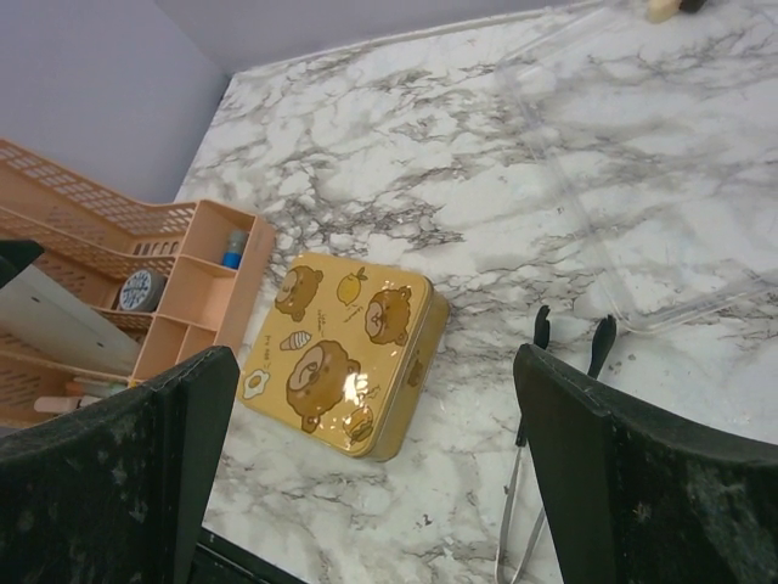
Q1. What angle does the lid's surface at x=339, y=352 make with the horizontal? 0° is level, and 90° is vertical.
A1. 0°

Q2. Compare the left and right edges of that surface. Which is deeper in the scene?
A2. The left edge

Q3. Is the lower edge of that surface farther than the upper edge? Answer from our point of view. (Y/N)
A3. N

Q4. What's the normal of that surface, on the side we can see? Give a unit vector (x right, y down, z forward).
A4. (-0.44, -0.39, -0.81)

